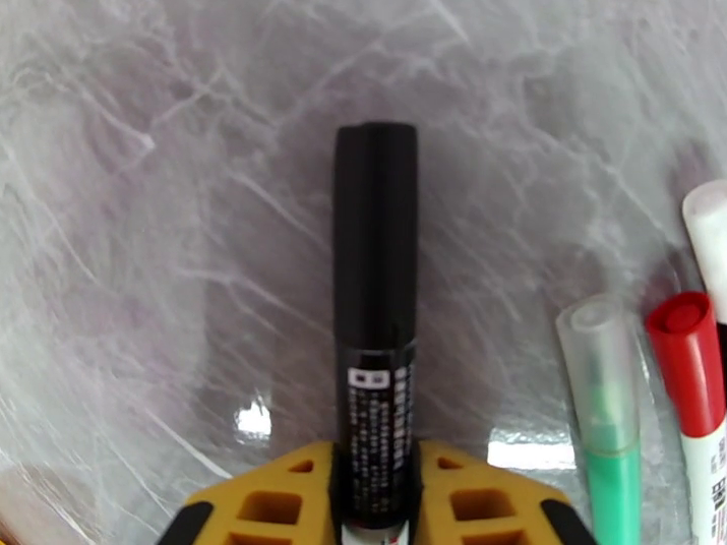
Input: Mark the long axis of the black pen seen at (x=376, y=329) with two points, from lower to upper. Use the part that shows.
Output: (x=376, y=530) and (x=376, y=122)
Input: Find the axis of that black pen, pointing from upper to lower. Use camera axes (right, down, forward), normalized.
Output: (0.01, 0.97, 0.23)
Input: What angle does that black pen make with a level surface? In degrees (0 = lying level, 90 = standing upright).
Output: 0°.
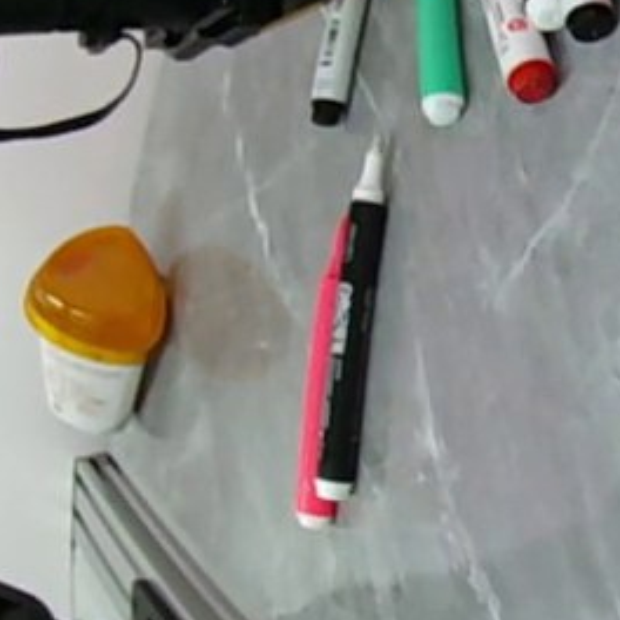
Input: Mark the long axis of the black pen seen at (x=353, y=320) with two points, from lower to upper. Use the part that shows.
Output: (x=338, y=502) and (x=380, y=139)
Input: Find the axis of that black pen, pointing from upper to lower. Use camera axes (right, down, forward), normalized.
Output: (-0.13, 0.99, -0.02)
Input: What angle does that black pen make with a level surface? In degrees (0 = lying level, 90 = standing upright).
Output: 0°.
